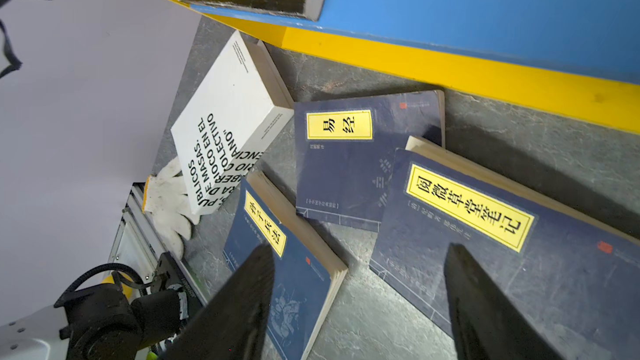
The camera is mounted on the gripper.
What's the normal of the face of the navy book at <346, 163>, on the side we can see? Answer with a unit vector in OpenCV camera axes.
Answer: x=-0.65, y=0.07, z=-0.76
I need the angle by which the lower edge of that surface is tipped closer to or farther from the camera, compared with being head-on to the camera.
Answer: Farther by 2 deg
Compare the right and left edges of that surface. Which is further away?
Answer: Left
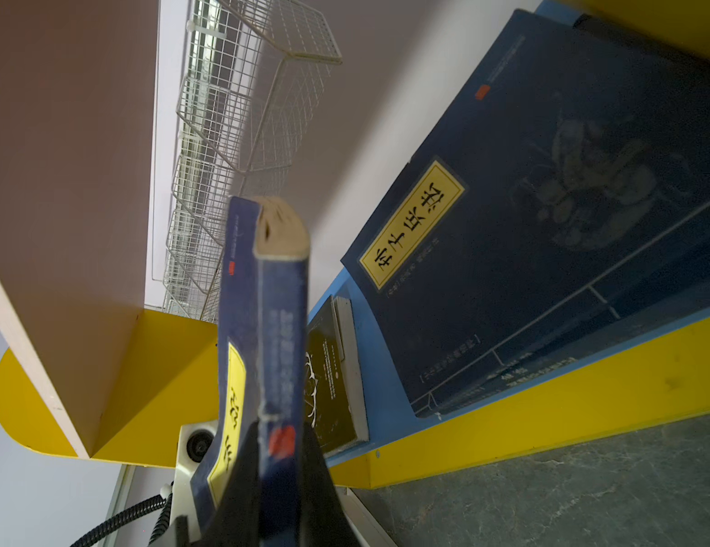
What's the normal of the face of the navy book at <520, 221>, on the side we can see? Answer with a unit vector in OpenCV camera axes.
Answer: x=-0.82, y=-0.07, z=-0.57
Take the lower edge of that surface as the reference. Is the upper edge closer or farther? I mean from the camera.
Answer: Farther
